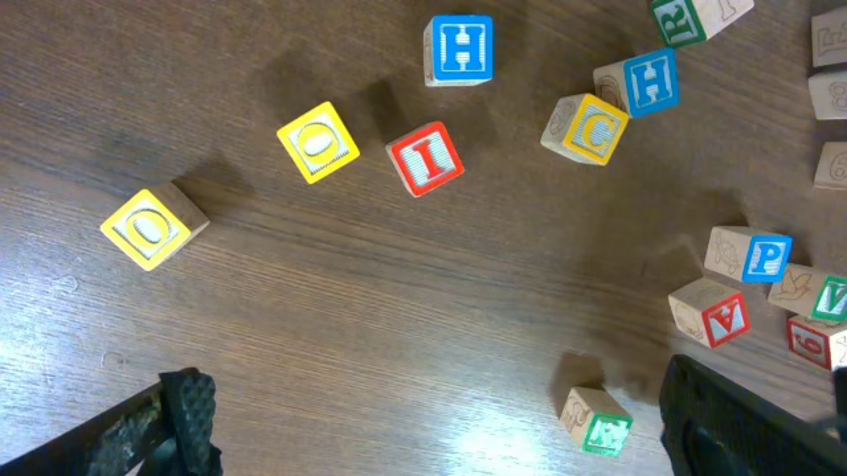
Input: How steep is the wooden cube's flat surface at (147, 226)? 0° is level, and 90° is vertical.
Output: 3 deg.
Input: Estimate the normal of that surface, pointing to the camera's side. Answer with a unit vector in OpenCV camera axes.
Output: (0.16, 0.18, -0.97)
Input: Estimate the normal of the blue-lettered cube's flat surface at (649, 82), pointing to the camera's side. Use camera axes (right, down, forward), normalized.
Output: (0.14, 0.20, -0.97)
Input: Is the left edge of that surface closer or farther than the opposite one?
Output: Closer.
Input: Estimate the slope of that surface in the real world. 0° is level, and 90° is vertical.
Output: 1 deg.
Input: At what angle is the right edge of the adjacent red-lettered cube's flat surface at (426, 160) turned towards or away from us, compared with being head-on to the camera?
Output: Away by 9 deg.
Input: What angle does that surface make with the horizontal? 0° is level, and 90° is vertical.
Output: 2 deg.
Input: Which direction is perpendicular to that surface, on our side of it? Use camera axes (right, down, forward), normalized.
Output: (0.15, 0.25, -0.96)
